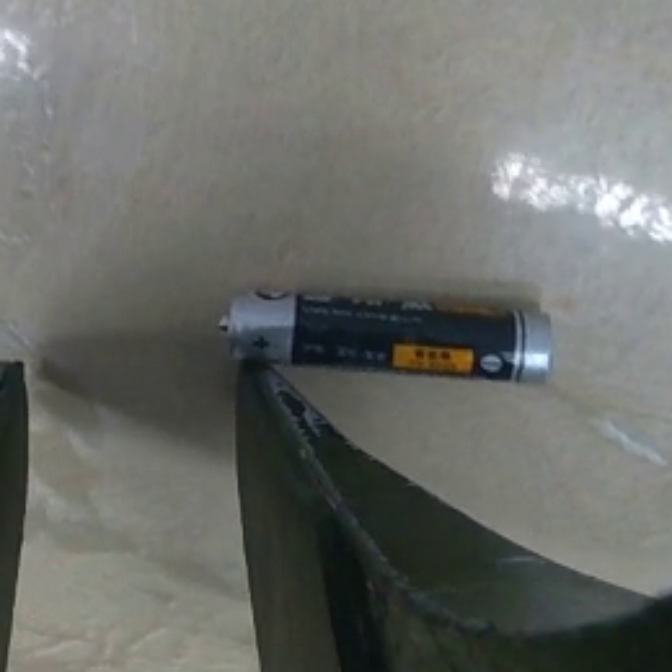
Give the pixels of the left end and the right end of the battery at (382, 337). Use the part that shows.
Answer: (223, 323) and (552, 351)
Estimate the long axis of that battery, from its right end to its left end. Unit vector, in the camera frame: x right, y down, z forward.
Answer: (-1.00, -0.08, 0.05)
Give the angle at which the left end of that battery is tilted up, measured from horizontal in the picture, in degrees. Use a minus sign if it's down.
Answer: 5
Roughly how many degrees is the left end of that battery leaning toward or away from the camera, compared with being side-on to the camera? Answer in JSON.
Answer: {"direction": "away", "degrees": 1}
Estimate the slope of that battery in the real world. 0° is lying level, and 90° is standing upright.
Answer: 3°.
